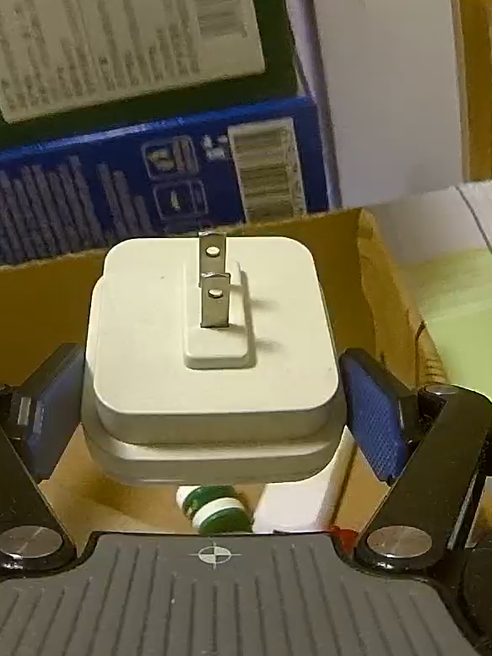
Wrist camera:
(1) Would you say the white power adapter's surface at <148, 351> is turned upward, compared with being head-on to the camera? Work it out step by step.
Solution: Normal (right, down, forward): x=0.04, y=-0.64, z=-0.77
Result: Yes
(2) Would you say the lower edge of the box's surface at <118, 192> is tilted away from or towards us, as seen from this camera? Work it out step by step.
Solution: Normal (right, down, forward): x=0.00, y=0.61, z=-0.79
Result: Away from us
